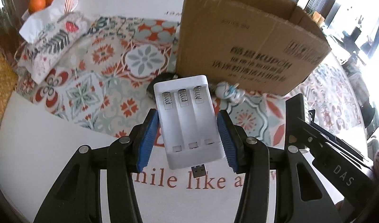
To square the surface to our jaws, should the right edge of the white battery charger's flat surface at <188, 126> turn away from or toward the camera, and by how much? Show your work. Normal (right, down, forward): (0.08, -0.13, -0.99)
Line between the fingertips: (1.00, 0.00, 0.03)
Result: turn it toward the camera by 3°
